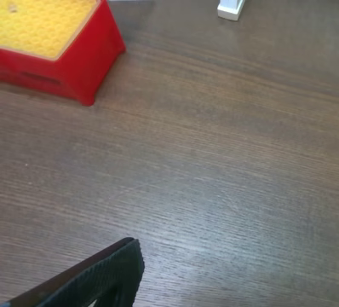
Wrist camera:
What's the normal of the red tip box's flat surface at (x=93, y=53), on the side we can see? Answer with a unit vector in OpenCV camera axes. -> [0.92, 0.29, -0.27]
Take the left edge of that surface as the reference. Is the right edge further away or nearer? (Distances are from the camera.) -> Further away
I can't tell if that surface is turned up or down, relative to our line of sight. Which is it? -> Down
